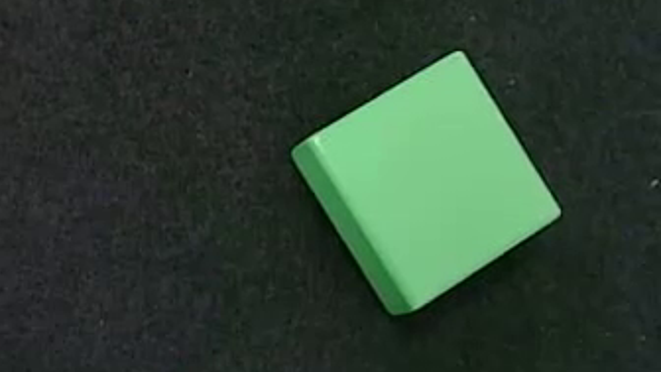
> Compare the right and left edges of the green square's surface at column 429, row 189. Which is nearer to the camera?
left
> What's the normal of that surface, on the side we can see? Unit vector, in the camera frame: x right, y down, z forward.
[0.45, -0.24, -0.86]
